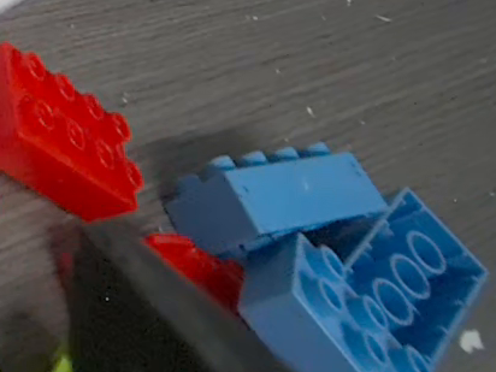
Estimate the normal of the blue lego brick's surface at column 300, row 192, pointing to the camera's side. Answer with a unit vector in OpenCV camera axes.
(0.70, -0.47, -0.55)
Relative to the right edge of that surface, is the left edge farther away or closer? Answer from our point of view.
Closer.
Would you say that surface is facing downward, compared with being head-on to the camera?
No.
